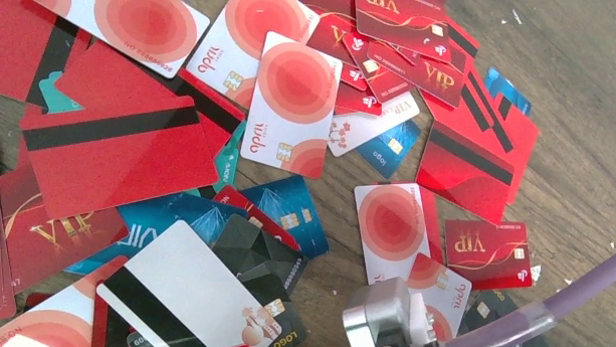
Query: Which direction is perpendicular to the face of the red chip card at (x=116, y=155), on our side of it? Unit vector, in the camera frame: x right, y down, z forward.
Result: (0.32, -0.33, -0.89)
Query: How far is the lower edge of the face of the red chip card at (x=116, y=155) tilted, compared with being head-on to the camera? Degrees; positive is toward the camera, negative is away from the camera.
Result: 21
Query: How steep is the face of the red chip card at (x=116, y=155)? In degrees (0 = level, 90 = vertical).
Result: 3 degrees
